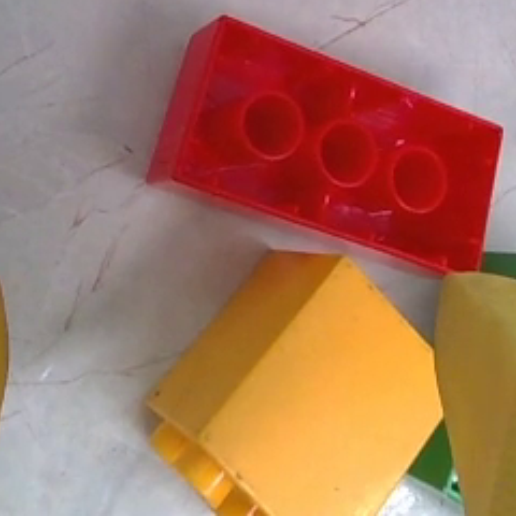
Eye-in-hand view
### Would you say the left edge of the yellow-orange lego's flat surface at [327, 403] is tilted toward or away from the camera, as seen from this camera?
toward

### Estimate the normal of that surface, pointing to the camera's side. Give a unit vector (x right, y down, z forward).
(0.37, 0.02, -0.93)

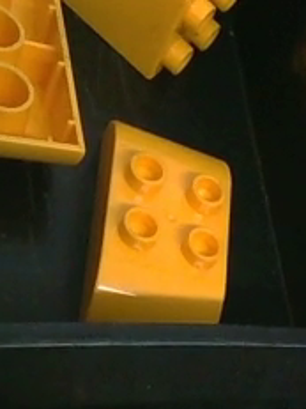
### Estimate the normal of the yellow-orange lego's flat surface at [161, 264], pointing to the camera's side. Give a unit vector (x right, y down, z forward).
(0.32, -0.48, -0.82)

